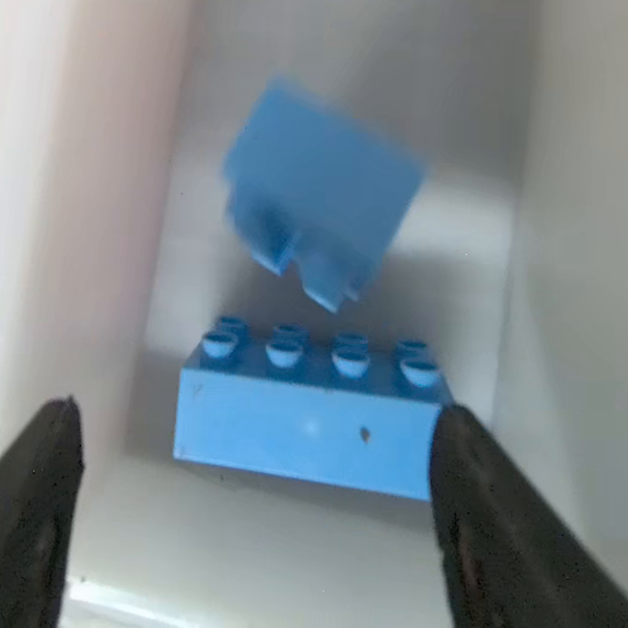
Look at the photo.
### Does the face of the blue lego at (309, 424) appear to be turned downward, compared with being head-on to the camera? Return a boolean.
true

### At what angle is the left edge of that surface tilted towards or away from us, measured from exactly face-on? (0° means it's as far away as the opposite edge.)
away by 5 deg

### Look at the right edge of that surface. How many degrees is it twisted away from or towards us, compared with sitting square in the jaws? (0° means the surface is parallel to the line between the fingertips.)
towards by 9 deg

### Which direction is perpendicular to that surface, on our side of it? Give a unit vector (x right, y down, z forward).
x=-0.07, y=0.22, z=-0.97

